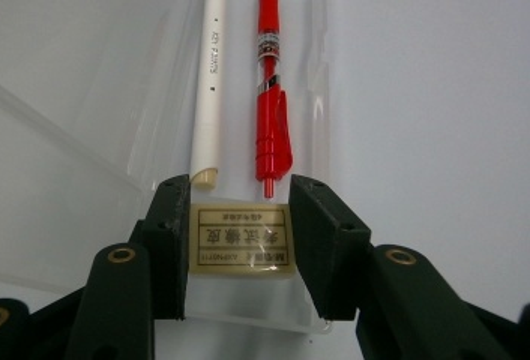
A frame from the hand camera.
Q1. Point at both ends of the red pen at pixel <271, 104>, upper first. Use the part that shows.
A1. <266, 0> and <275, 197>

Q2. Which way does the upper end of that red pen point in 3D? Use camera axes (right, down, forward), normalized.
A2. [-0.03, -0.91, 0.41]

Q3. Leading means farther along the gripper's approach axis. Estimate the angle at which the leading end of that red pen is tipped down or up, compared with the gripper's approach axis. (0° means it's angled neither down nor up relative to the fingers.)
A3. up by 48°

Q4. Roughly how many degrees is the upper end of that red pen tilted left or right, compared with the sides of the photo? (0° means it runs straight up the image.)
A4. left by 3°

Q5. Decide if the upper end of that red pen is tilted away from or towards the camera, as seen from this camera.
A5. away

